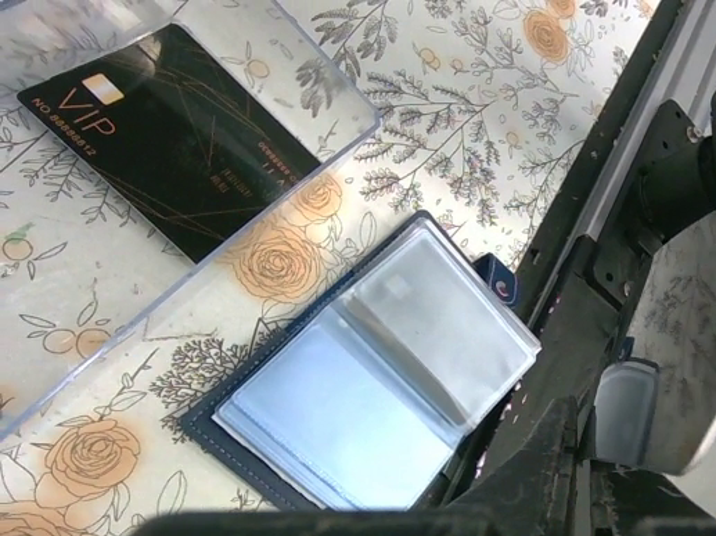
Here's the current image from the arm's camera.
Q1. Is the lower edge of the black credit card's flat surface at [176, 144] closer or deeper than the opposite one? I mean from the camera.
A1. closer

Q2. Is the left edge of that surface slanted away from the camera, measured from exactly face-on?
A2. no

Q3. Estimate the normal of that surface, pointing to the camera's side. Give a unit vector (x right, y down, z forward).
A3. (0.36, -0.30, -0.88)

